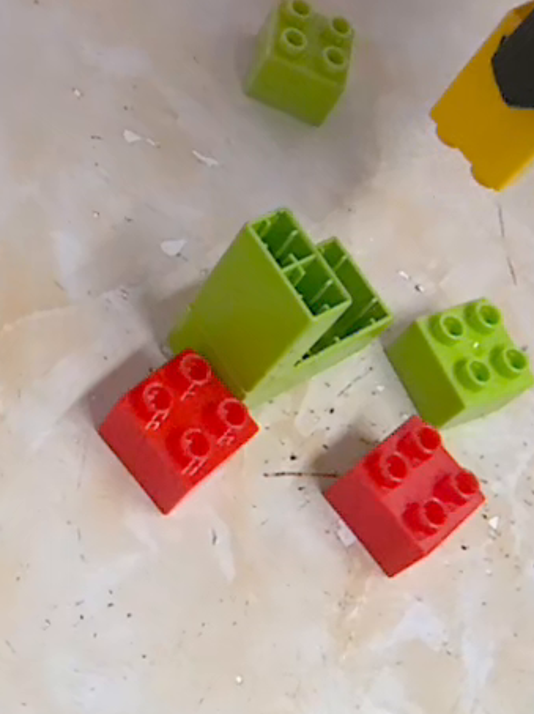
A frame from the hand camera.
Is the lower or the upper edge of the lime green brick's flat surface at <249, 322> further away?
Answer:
lower
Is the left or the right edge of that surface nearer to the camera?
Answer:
right
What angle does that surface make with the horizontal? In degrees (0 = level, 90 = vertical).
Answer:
81 degrees
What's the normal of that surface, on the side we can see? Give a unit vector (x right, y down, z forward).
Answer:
x=-0.59, y=0.30, z=-0.75
